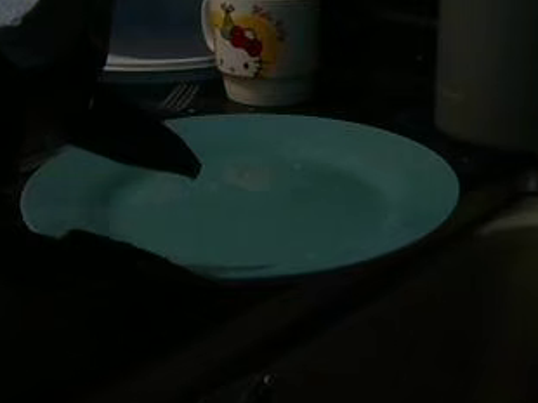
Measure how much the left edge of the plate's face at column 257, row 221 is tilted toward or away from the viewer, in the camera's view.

0 deg.

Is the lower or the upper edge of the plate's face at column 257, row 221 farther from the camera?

The upper edge.

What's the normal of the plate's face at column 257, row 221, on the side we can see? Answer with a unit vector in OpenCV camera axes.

x=0.01, y=-0.91, z=-0.42

